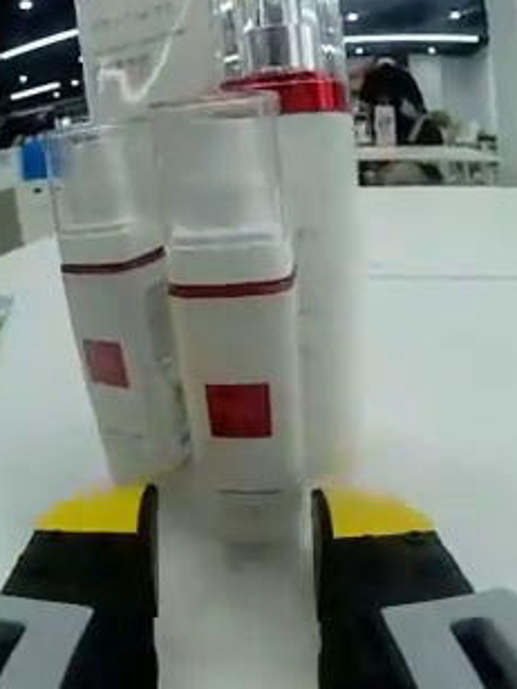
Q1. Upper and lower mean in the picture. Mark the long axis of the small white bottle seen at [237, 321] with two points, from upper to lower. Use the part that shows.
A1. [214, 97] and [260, 544]

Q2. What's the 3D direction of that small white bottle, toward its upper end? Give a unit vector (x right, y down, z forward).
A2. (-0.08, -0.94, -0.32)

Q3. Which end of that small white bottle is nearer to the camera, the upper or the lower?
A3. Upper

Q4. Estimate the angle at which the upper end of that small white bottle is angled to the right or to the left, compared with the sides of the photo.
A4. Left by 6°

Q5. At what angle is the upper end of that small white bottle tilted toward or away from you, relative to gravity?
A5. Away by 7°

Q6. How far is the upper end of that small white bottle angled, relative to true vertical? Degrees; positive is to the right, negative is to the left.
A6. -1

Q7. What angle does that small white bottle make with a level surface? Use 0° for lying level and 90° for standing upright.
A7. 83°

